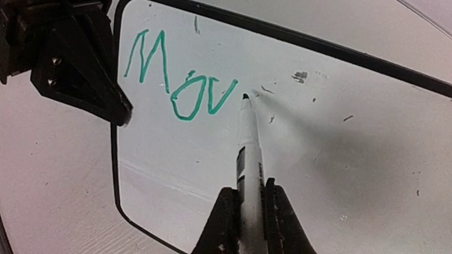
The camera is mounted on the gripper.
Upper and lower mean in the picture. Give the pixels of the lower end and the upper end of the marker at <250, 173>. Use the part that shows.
<252, 253> and <247, 93>
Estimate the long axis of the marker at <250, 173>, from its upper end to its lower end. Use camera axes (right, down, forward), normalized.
(-0.05, 0.63, -0.77)
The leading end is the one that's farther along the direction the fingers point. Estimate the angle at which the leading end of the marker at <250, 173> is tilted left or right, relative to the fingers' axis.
1° left
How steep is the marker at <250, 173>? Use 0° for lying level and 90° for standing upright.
24°
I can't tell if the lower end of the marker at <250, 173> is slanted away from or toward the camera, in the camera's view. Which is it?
Toward
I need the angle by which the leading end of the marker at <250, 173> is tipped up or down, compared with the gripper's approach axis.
2° down
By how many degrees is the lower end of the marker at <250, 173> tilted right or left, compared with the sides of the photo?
2° right
